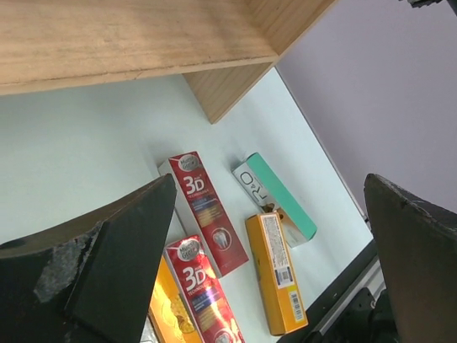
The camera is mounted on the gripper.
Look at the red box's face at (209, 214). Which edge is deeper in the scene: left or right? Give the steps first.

Normal (right, down, forward): x=0.51, y=-0.41, z=-0.75
Result: right

